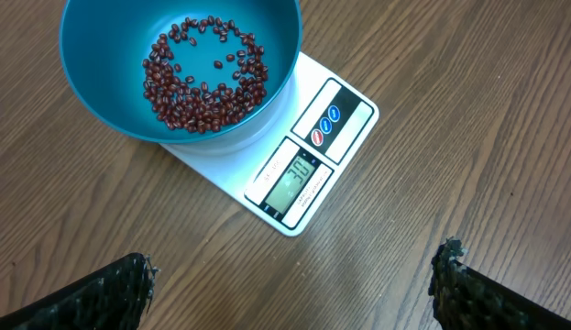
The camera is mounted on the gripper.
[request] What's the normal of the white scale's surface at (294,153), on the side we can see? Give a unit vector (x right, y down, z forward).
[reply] x=0.08, y=-0.12, z=-0.99
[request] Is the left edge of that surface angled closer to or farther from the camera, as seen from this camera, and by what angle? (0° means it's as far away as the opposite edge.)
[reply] closer to the camera by 7 deg
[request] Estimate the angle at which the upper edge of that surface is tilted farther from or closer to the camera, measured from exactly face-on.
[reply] farther from the camera by 9 deg
